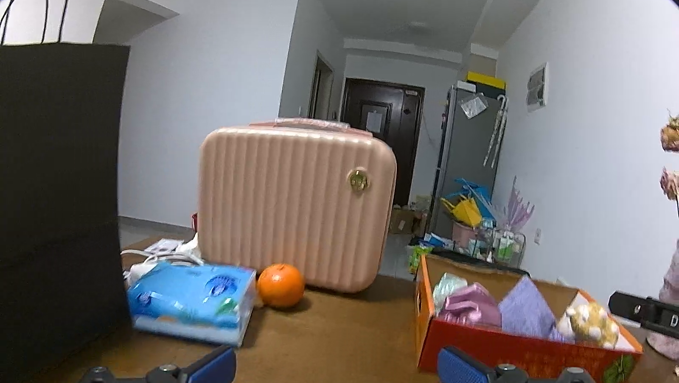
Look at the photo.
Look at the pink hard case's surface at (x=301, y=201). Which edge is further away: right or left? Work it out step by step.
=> Normal (right, down, forward): x=-0.16, y=0.09, z=-0.98
Result: Left
